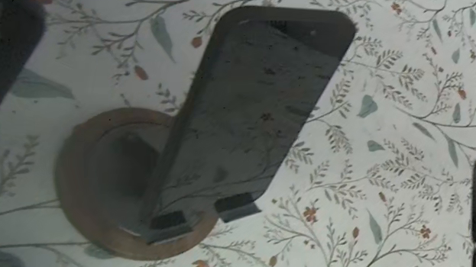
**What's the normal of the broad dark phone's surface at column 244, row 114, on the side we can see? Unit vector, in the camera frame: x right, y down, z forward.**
[0.44, 0.76, -0.48]

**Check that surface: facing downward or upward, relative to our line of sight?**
down

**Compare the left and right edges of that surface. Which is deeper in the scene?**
right

